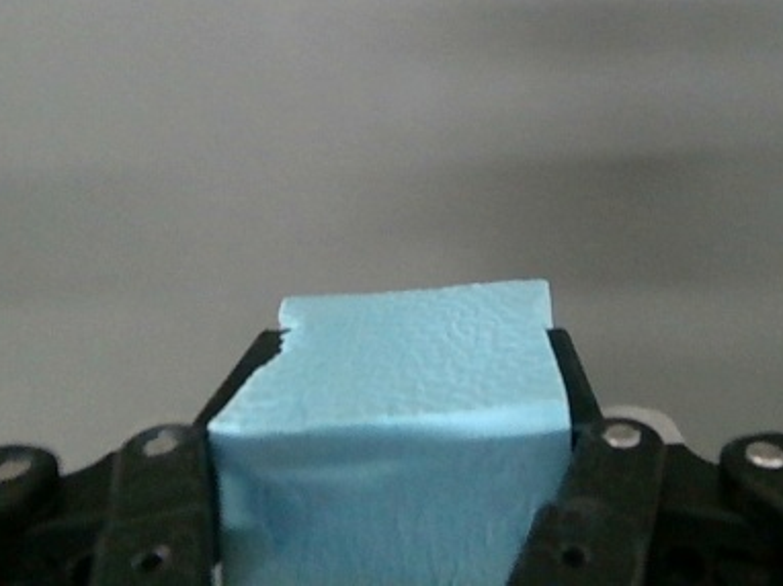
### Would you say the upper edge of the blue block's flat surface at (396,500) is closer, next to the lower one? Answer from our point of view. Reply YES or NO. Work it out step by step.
Normal (right, down, forward): [-0.03, 0.33, -0.94]
Result: YES

